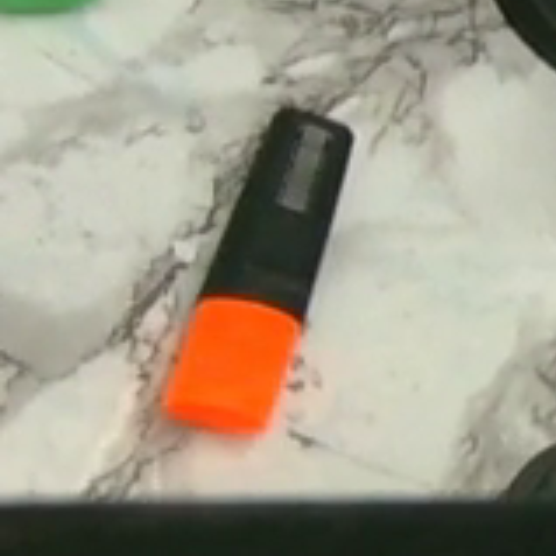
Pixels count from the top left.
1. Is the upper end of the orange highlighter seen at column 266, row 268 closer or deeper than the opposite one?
deeper
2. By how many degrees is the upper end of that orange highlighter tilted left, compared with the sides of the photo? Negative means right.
-18
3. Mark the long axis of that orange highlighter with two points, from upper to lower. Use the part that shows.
column 317, row 114 and column 213, row 429
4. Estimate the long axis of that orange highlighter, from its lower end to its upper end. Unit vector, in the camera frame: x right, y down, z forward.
x=0.21, y=-0.82, z=0.53
